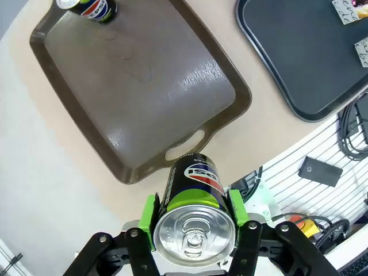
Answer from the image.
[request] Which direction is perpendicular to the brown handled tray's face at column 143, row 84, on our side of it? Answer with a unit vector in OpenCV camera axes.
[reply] (-0.10, 0.28, -0.95)
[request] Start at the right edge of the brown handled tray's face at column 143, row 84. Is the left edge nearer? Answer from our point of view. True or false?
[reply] False.
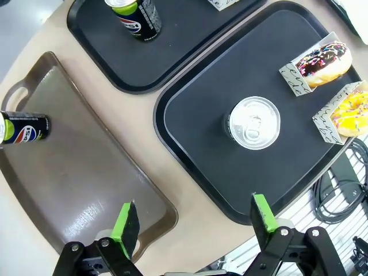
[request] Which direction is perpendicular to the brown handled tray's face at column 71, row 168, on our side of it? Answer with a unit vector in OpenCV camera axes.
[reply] (-0.09, 0.08, -0.99)
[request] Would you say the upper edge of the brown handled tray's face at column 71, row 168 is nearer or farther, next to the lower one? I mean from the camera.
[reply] Nearer.
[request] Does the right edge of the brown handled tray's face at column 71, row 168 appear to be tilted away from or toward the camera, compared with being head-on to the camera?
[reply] Toward.
